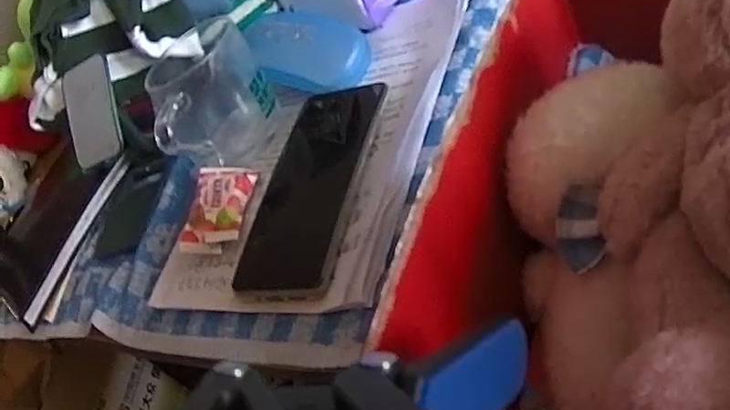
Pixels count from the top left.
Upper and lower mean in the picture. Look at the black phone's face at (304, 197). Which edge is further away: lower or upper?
upper
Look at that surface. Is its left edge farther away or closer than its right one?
farther away
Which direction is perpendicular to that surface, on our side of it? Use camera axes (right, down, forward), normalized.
(-0.45, -0.61, -0.66)
